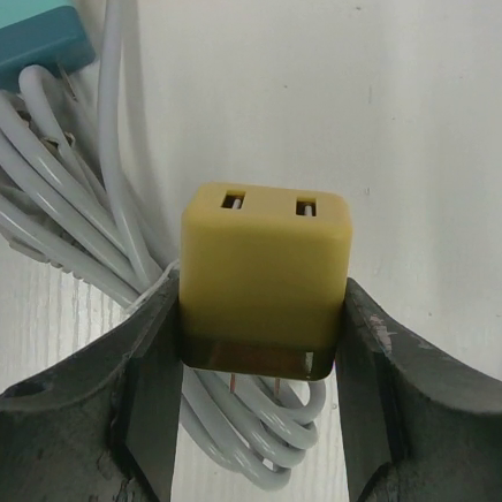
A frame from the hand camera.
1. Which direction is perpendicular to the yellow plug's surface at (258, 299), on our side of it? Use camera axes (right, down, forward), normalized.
(-0.09, 0.36, -0.93)
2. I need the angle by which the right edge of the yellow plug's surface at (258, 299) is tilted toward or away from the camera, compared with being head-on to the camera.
5 degrees toward the camera
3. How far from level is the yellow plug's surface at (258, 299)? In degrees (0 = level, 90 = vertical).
24 degrees
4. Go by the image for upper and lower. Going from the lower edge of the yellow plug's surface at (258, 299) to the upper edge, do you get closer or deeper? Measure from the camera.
closer
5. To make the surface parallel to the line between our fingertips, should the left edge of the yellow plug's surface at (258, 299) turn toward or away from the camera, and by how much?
turn it 4 degrees toward the camera
